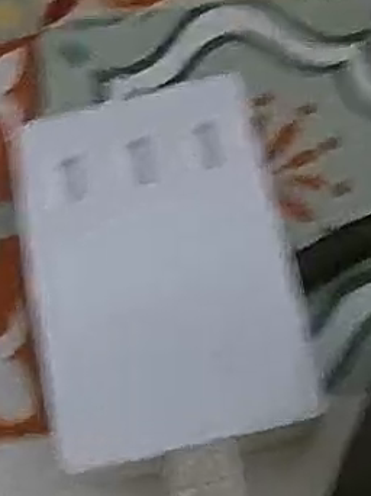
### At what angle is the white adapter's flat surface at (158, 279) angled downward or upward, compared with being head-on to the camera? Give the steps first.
Normal (right, down, forward): (-0.12, -0.43, -0.89)
Result: Upward by 24 degrees.

